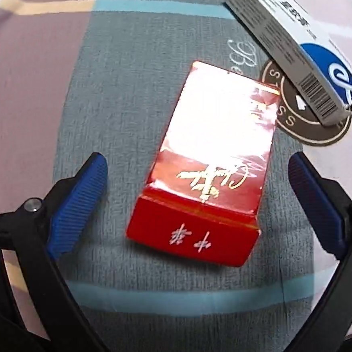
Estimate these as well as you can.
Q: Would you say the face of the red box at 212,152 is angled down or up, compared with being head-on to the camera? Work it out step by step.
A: Normal (right, down, forward): (0.07, -0.25, -0.97)
Result: Up
